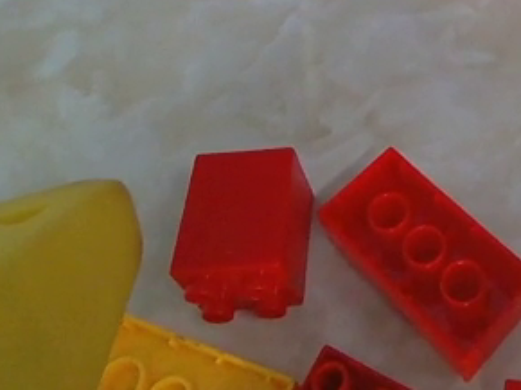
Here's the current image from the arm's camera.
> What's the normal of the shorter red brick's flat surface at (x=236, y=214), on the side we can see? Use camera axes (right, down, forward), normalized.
x=-0.26, y=-0.46, z=-0.85
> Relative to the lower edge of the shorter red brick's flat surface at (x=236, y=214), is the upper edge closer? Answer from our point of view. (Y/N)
N
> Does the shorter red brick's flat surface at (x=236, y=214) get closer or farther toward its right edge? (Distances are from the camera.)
Closer
